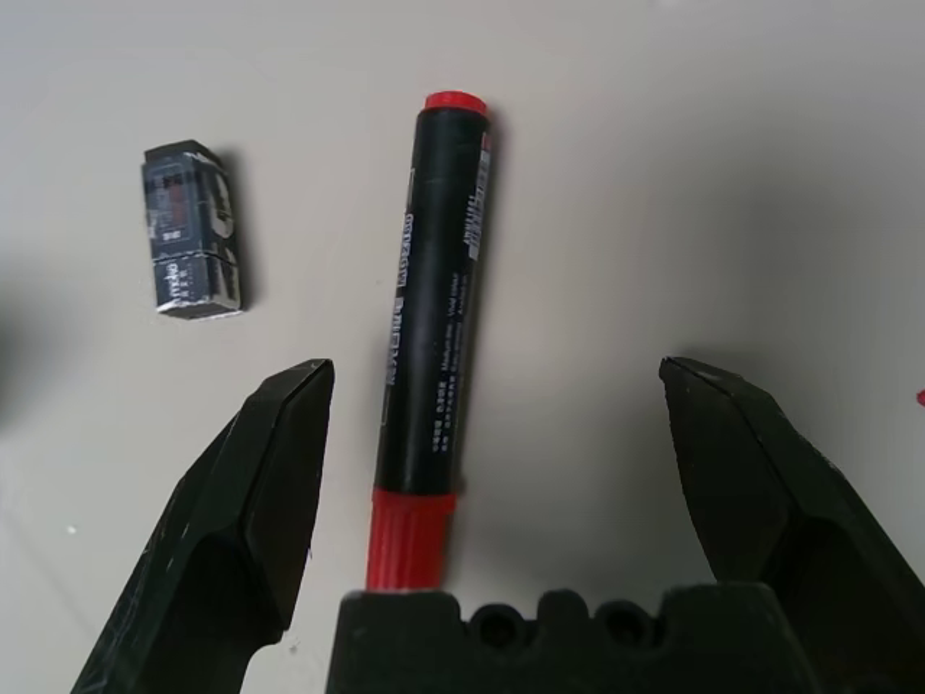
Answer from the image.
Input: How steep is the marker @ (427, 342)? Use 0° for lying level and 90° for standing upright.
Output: 0°
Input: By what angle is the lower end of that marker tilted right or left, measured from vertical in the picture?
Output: 6° left
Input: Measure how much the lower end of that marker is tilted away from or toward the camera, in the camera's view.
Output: 3° toward
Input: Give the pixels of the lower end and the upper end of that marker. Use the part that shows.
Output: (399, 592) and (455, 91)
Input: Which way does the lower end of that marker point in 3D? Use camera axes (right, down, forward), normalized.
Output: [-0.11, 0.99, -0.04]
